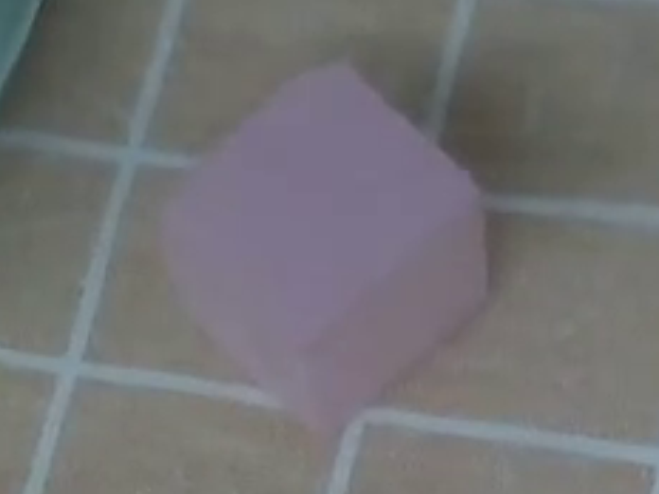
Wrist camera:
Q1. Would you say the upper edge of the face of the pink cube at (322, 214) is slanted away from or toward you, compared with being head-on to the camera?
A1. Away from me.

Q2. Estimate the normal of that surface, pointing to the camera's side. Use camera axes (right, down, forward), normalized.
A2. [-0.08, -0.49, -0.87]

